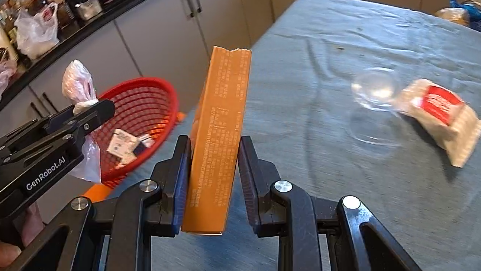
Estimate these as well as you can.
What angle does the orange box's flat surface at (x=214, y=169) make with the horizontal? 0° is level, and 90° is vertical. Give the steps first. Normal (right, down, forward): (0.23, 0.01, -0.97)
Up: (-0.15, -0.59, -0.79)
Result: 43°.
